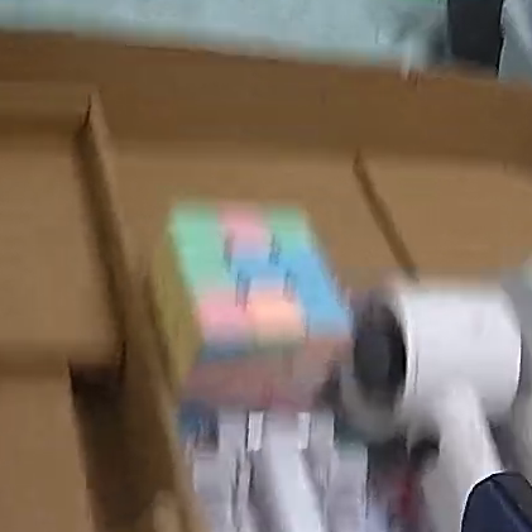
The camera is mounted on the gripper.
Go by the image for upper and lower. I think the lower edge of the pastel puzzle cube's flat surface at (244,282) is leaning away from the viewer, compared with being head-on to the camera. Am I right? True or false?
false

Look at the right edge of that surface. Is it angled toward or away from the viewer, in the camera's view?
away from the viewer

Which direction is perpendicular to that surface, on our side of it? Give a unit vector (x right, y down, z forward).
(0.29, -0.69, -0.67)

